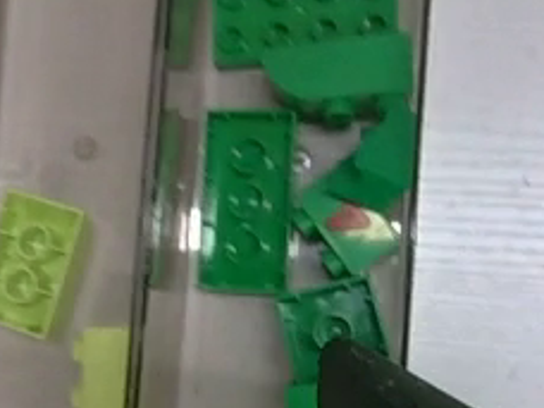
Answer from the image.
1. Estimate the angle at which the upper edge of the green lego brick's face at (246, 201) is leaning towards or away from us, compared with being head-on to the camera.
8° away
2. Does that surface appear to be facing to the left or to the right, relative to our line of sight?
left
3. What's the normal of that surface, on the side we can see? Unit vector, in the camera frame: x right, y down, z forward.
(-0.14, -0.14, -0.98)
